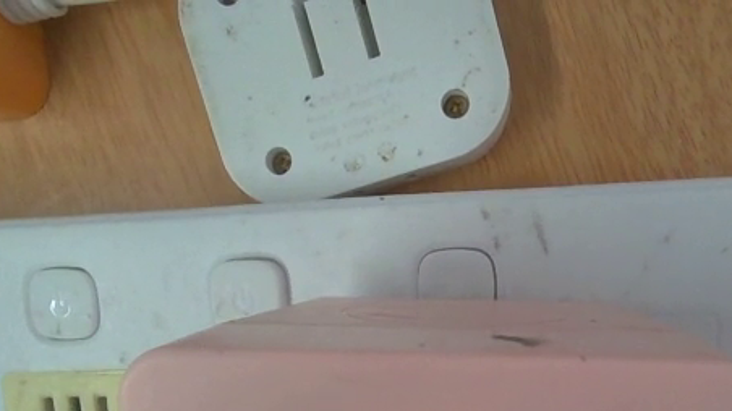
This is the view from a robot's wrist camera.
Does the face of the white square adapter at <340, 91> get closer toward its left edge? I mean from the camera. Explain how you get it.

Normal (right, down, forward): [-0.23, -0.08, -0.97]
Result: Nope.

